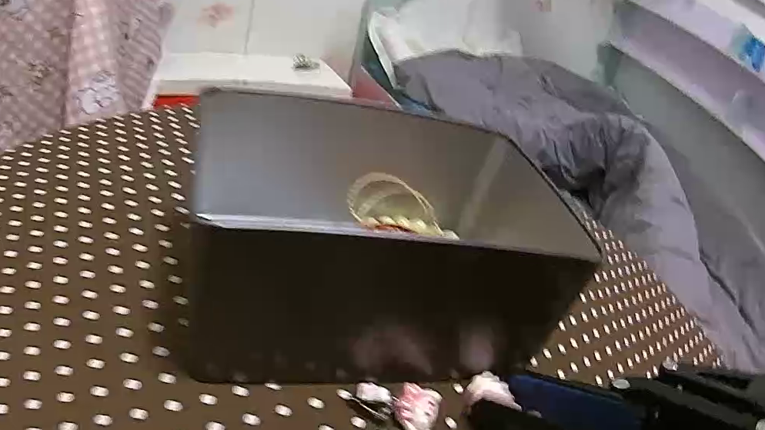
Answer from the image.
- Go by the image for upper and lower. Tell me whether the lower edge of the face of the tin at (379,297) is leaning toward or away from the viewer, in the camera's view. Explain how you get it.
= Normal (right, down, forward): [0.24, 0.58, -0.78]
Result: Away from the viewer.
